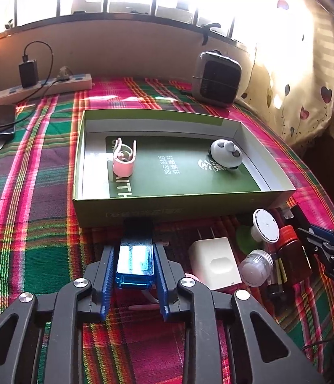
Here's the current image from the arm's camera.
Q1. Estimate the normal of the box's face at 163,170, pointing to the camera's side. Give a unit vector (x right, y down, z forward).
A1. (0.24, -0.64, -0.73)

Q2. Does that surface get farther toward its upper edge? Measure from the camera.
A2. Yes.

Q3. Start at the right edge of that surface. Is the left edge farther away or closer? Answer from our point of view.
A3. Closer.

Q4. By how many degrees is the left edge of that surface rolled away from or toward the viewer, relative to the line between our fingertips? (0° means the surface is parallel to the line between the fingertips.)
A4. 4° toward.

